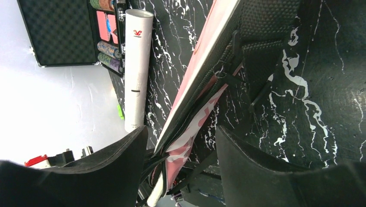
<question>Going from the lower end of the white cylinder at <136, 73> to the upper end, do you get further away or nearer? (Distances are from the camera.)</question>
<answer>Nearer.</answer>
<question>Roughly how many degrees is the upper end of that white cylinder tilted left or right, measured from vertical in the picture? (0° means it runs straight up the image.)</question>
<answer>1° right.</answer>
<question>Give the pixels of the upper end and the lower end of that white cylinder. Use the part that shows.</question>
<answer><137, 9> and <135, 132></answer>
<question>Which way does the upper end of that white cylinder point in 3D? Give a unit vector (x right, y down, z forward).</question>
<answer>x=0.16, y=-0.78, z=-0.60</answer>
